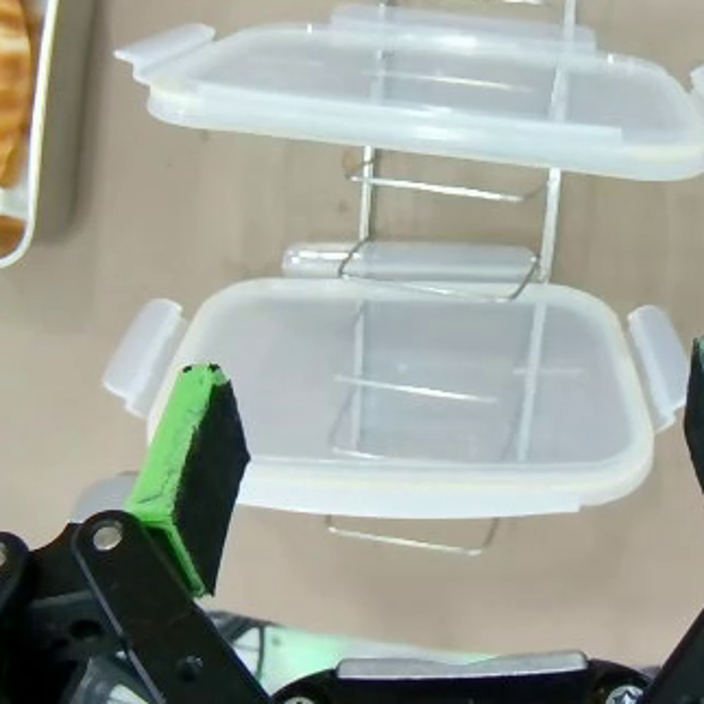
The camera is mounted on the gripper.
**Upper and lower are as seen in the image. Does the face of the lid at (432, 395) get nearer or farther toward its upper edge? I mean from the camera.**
farther

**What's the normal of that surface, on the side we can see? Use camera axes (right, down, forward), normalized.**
x=-0.01, y=-0.85, z=-0.53

